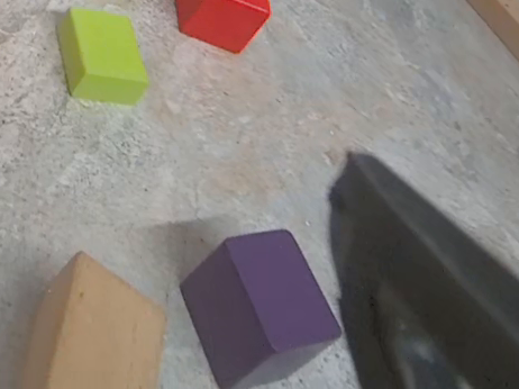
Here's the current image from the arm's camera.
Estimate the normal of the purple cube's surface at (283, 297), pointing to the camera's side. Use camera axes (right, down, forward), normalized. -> x=0.61, y=-0.48, z=-0.63
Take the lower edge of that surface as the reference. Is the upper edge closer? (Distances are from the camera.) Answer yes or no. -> No
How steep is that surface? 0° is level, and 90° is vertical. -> 4°
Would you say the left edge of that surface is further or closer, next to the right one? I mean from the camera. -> Closer
